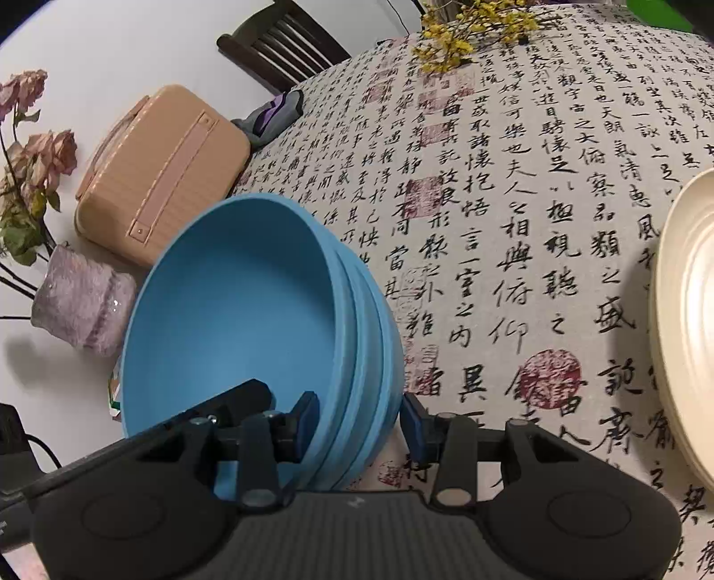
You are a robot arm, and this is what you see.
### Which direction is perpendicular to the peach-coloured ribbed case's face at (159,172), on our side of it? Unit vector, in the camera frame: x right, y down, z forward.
(0.78, 0.03, -0.63)

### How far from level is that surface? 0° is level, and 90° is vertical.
89 deg

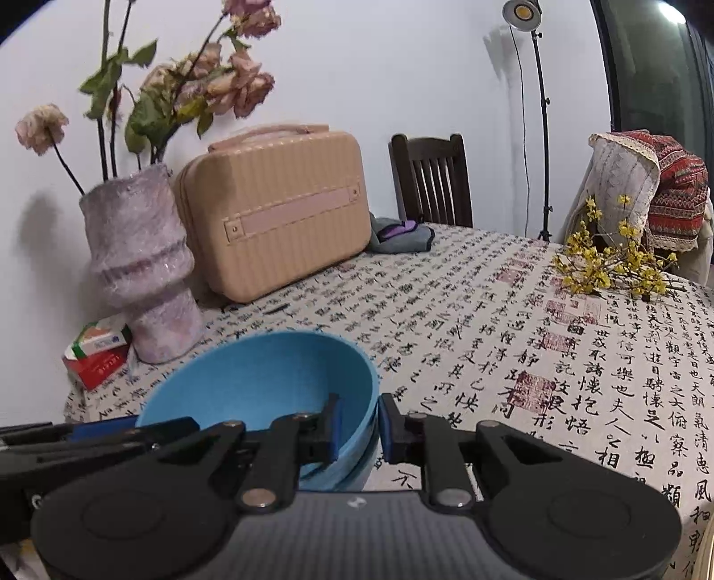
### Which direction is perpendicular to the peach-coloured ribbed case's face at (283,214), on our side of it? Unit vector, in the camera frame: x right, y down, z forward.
(0.69, 0.21, -0.69)

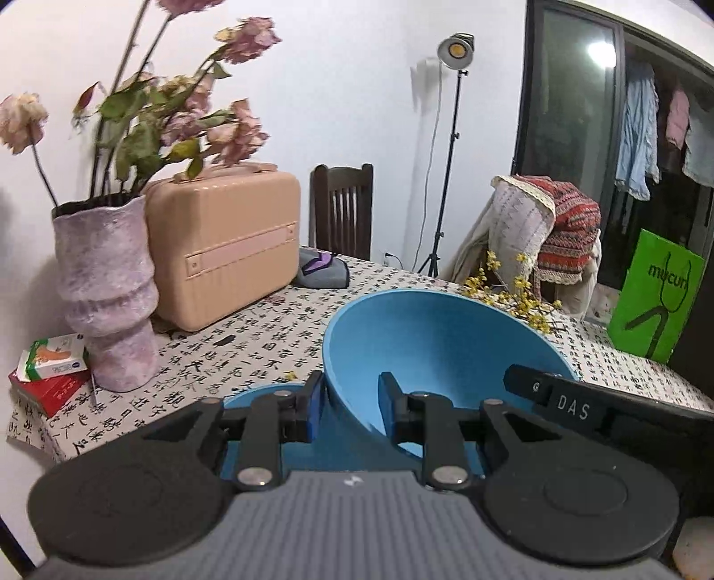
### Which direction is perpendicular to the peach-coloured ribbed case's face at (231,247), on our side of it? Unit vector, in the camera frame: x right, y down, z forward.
(0.88, 0.27, -0.40)

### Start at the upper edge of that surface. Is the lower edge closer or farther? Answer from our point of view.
farther

